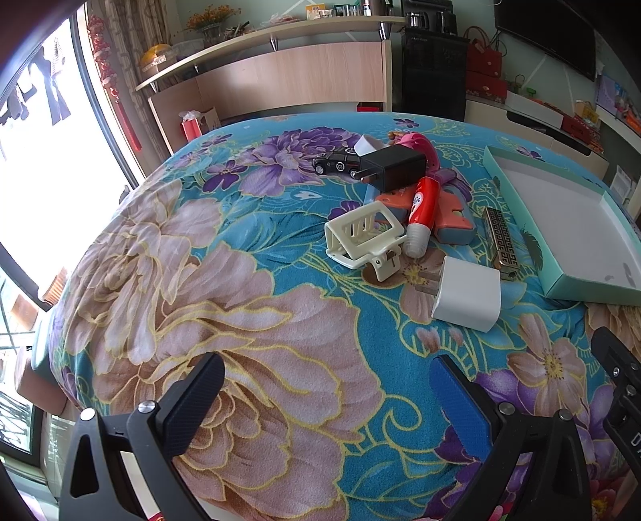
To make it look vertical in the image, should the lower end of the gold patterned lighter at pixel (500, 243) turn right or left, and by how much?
turn it 16 degrees left

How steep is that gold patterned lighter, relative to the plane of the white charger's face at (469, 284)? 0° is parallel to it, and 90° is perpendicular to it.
2 degrees

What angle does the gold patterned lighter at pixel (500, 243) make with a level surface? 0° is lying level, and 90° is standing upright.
2 degrees

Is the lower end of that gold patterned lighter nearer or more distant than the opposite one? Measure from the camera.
nearer

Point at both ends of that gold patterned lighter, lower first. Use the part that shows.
(510, 281) and (488, 206)

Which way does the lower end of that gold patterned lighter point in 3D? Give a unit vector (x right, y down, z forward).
(-0.29, 0.73, -0.62)

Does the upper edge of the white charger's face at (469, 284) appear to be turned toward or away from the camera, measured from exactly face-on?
away

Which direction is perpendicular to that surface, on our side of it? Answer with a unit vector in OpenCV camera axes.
(-0.17, -0.64, -0.75)

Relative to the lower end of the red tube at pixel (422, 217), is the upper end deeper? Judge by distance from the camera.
yes

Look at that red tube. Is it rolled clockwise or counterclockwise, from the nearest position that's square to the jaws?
clockwise

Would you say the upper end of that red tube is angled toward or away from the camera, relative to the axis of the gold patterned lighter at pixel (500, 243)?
toward

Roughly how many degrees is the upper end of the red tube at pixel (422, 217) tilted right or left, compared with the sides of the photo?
12 degrees right

